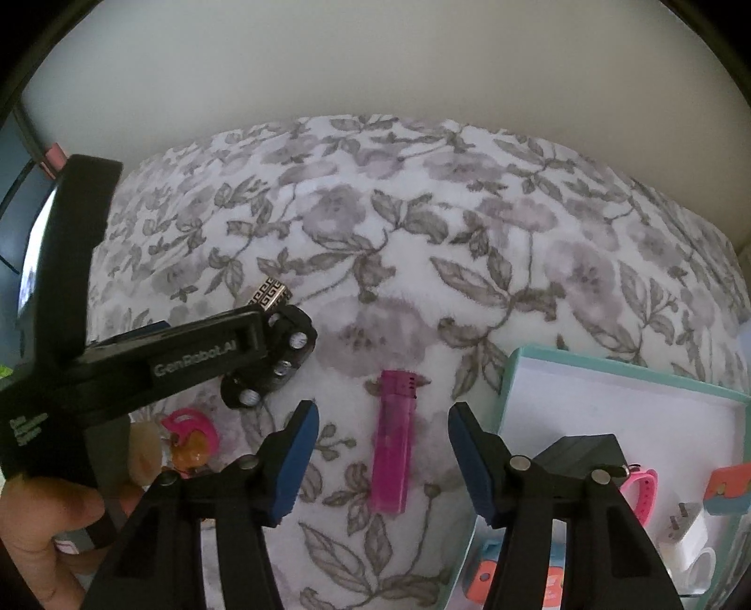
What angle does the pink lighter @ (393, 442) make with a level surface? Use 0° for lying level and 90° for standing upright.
2°
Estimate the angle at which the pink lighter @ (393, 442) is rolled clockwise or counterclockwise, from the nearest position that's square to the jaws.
8° clockwise
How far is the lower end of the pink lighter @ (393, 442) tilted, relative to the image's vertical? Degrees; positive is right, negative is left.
-7
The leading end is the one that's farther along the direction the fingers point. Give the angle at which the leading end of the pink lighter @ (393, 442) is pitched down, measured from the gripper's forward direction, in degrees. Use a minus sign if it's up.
-56
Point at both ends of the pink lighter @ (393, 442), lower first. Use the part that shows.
(384, 512) and (401, 370)
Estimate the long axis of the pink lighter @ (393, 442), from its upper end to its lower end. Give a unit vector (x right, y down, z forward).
[-0.13, 0.90, -0.41]
